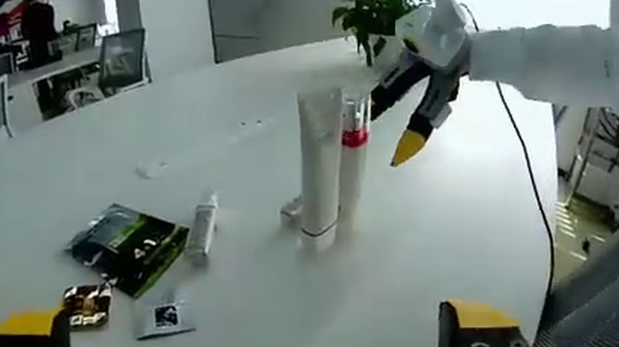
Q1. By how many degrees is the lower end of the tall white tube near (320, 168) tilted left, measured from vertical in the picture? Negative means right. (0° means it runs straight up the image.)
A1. 1

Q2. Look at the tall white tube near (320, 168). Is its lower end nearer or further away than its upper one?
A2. Further away

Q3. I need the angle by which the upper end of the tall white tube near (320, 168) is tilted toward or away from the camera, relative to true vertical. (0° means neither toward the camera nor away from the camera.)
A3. Away by 2°

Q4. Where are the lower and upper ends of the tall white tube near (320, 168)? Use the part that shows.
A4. (317, 250) and (321, 87)

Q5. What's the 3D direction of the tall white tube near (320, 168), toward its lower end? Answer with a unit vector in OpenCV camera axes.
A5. [-0.01, 0.86, 0.51]

